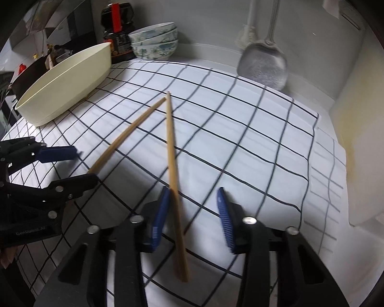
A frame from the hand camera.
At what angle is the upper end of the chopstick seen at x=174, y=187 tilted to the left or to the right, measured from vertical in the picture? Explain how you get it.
Ends: upper x=169, y=91; lower x=185, y=282
Result: left by 5 degrees

